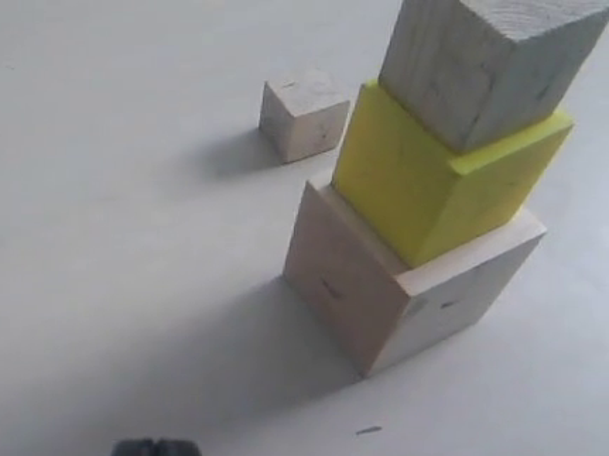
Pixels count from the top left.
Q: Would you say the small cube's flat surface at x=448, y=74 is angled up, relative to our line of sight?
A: no
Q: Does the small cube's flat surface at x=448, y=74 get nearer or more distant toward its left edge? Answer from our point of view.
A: more distant
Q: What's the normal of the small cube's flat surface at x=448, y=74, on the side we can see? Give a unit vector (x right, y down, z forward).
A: [-0.77, 0.37, -0.51]
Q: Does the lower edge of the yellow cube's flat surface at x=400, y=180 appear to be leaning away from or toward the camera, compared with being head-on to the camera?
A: away from the camera
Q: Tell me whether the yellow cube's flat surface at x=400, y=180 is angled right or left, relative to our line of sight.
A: left
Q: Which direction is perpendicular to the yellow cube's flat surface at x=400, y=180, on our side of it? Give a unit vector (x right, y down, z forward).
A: [-0.79, 0.35, -0.50]
